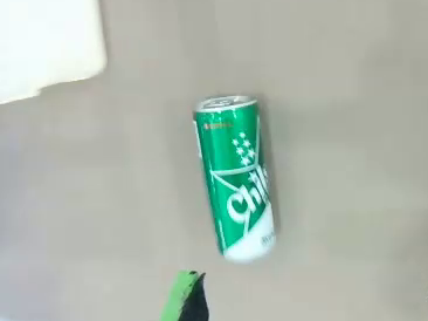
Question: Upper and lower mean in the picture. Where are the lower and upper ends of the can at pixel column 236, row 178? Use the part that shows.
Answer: column 250, row 260 and column 224, row 95

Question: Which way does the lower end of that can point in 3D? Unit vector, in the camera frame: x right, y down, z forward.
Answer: (0.16, 0.95, 0.26)

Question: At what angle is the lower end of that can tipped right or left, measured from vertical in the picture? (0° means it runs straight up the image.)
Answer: right by 9°

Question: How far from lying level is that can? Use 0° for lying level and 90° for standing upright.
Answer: 1°

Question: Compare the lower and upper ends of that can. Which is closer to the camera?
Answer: upper

